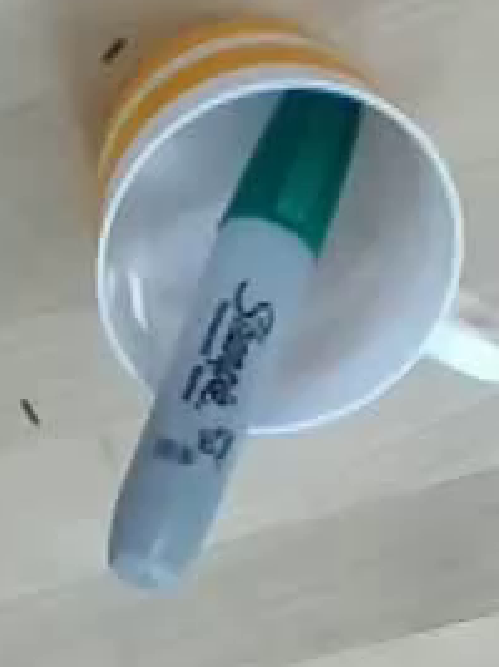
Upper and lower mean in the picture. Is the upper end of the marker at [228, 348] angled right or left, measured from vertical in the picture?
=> Right
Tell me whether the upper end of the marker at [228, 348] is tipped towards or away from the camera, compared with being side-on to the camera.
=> Away from the camera
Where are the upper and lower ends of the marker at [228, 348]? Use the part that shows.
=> [328, 92] and [136, 586]
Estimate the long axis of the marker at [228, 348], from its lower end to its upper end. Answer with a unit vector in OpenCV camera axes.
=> (0.28, -0.78, 0.56)
